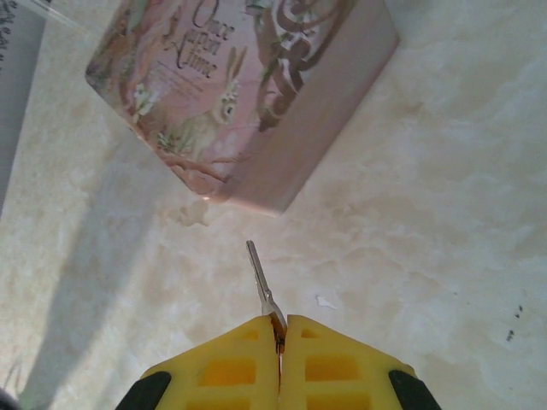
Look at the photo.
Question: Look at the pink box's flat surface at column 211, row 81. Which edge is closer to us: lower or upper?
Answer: the lower edge

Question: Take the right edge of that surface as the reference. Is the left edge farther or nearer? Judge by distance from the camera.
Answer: farther

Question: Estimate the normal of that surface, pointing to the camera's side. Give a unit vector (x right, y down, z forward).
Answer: (-0.55, -0.19, -0.82)

